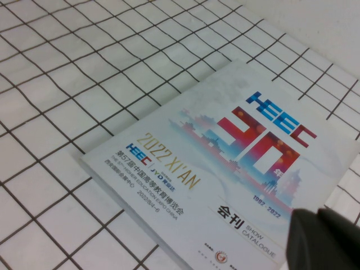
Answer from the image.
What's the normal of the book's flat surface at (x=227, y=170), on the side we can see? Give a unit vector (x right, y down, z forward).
(0.23, -0.61, -0.76)
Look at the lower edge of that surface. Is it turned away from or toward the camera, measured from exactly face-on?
toward
